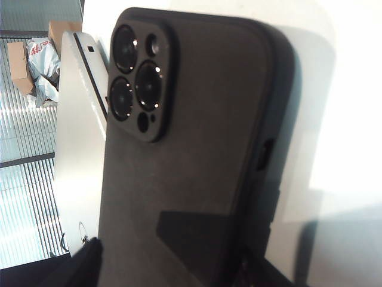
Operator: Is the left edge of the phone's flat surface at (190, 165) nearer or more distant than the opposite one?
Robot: More distant
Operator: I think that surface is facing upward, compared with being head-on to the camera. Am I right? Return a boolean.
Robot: False
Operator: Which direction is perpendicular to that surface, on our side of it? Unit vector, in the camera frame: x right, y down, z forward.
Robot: x=-0.73, y=0.14, z=-0.67
